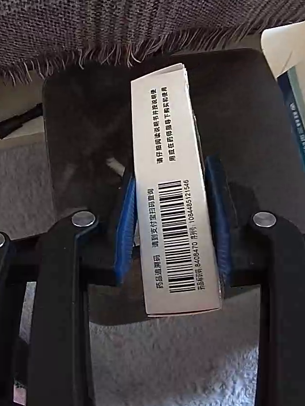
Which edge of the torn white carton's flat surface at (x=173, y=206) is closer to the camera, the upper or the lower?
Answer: lower
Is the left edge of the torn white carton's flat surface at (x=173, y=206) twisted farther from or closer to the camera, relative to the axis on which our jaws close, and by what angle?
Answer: 13° farther
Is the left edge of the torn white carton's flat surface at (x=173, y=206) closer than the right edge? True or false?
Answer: false
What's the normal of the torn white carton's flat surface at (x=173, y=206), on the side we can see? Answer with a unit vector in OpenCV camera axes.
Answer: [-0.28, -0.26, -0.93]
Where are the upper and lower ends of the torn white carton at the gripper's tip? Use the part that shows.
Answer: (x=159, y=65) and (x=183, y=314)
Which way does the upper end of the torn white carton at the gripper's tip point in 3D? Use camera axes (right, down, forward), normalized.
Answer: [-0.06, -0.96, 0.29]
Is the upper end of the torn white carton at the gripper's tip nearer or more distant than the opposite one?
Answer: more distant
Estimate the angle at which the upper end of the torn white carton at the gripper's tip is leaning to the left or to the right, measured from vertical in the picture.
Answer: 6° left
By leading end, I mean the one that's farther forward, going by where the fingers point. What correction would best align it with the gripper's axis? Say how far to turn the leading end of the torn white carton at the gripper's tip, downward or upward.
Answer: turn it 36° down
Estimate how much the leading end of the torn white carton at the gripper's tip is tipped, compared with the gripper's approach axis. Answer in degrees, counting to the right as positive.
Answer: -7
